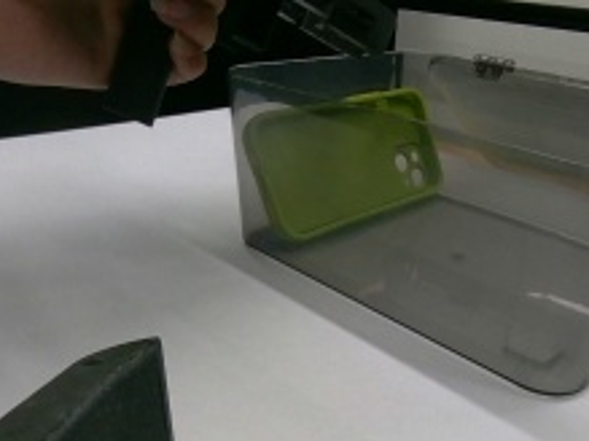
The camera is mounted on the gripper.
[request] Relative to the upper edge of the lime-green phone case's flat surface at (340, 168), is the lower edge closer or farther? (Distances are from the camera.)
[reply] Farther.
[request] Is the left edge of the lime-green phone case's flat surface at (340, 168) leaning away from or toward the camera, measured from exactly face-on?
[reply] Away.
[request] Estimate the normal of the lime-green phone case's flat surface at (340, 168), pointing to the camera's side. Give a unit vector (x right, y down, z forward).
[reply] x=-0.76, y=0.27, z=-0.59
